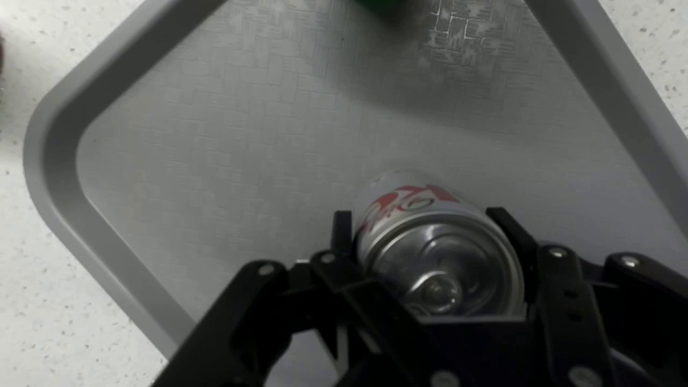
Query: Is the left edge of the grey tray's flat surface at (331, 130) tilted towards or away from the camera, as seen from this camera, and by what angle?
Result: 5° away from the camera
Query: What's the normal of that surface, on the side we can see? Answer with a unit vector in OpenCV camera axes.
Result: x=-0.06, y=0.17, z=-0.98
